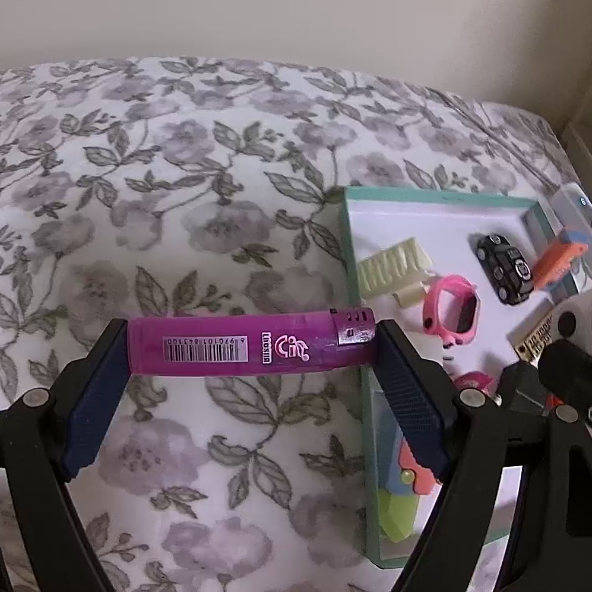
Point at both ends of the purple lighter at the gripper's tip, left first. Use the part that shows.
(127, 351) and (375, 332)

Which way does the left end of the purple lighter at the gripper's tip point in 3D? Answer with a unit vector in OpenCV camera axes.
(-0.99, 0.09, -0.14)

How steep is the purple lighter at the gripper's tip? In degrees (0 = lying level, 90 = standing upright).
1 degree

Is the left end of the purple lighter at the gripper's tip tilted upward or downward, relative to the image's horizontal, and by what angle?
Downward by 5 degrees

